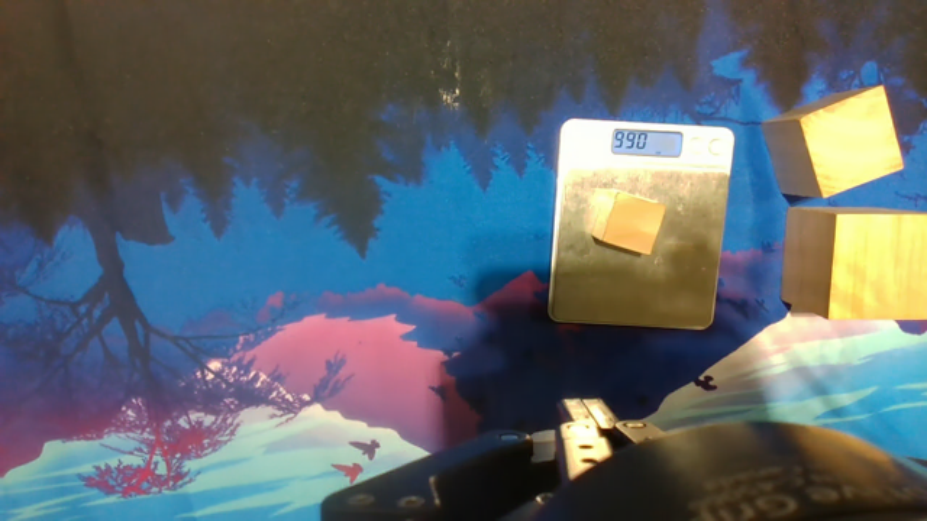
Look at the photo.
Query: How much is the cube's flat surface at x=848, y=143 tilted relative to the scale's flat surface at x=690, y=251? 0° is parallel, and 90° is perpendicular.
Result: 2°
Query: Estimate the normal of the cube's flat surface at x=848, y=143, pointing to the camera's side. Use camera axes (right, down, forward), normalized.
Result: [-0.05, 0.14, -0.99]
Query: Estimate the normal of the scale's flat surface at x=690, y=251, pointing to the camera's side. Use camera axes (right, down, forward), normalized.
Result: [-0.01, 0.14, -0.99]
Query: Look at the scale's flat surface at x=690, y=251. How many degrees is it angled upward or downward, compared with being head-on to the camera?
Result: Downward by 8°
